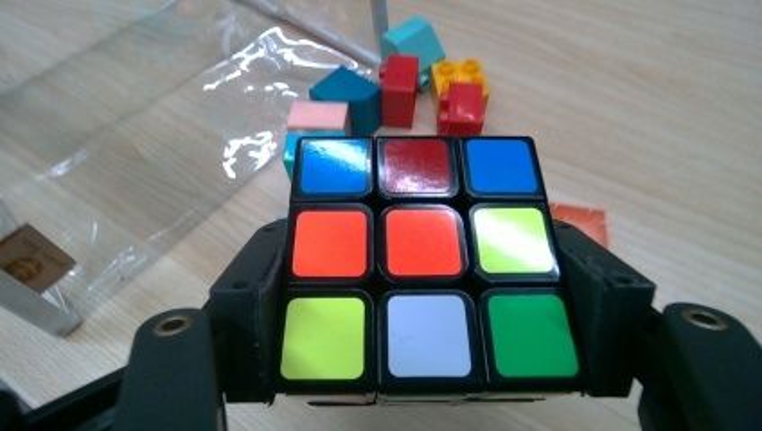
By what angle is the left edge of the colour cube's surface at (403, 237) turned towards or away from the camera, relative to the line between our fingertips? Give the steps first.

Normal (right, down, forward): (-0.01, -0.48, -0.88)
Line between the fingertips: (1.00, 0.01, 0.01)
Result: 1 deg away from the camera

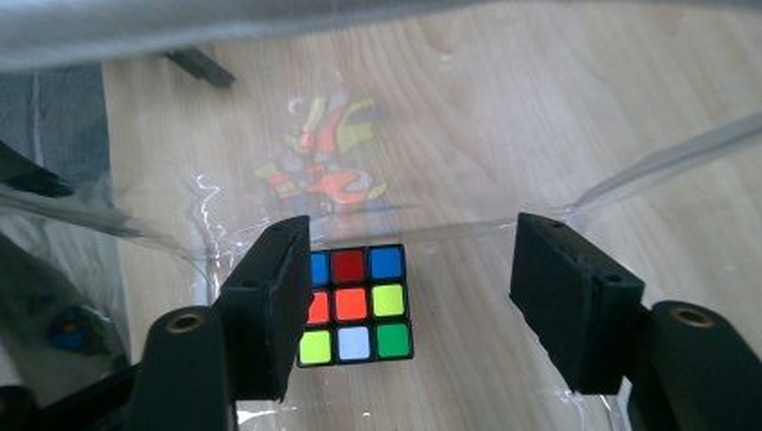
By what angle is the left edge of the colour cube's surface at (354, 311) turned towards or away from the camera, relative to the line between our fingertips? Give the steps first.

Normal (right, down, forward): (-0.03, -0.26, -0.97)
Line between the fingertips: (1.00, 0.01, 0.01)
Result: 2 deg away from the camera

